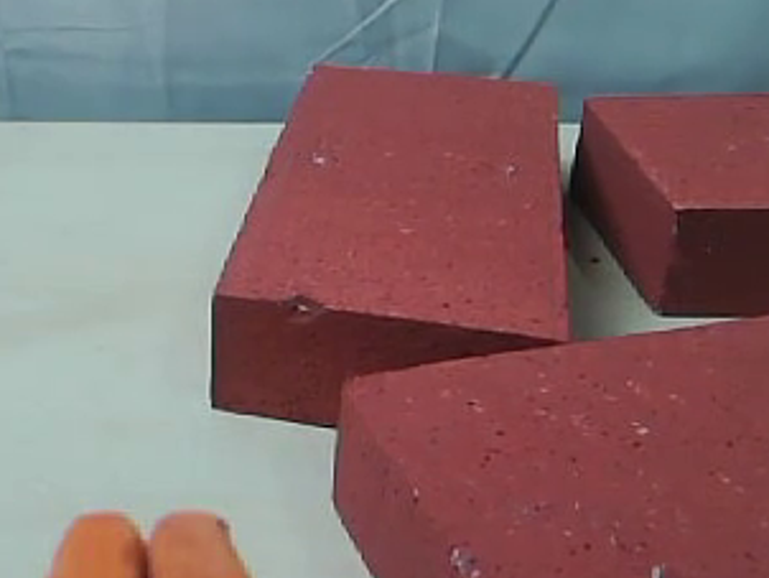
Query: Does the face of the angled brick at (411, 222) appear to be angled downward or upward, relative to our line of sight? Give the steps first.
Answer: Normal (right, down, forward): x=0.09, y=-0.87, z=-0.49
Result: up
